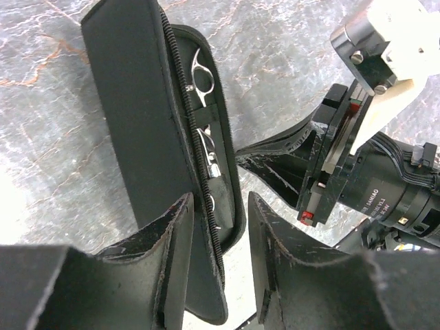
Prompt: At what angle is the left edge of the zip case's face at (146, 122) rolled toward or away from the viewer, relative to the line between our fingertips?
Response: away from the viewer by 39°

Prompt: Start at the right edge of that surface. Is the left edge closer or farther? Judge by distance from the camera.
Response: farther

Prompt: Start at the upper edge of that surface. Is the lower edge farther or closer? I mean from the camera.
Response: farther

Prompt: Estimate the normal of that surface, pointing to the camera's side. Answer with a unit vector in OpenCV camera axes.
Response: (-0.65, 0.27, -0.71)

